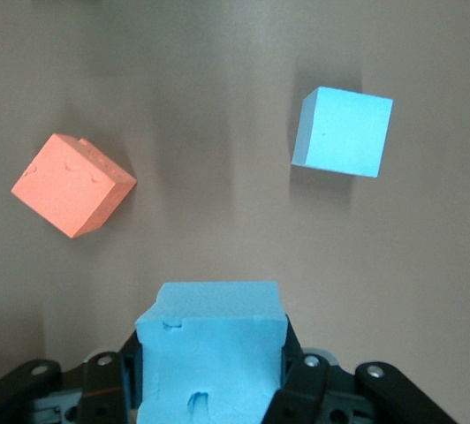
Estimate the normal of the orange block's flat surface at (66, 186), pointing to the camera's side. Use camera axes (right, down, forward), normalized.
(0.01, 0.13, -0.99)
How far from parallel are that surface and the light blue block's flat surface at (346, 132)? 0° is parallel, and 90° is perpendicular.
1 degree
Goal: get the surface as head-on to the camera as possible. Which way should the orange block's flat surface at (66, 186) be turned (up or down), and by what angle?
turn it up by 4 degrees
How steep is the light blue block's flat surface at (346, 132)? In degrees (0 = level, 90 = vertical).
0 degrees
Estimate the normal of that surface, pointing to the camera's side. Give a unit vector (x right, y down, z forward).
(0.01, 0.14, -0.99)
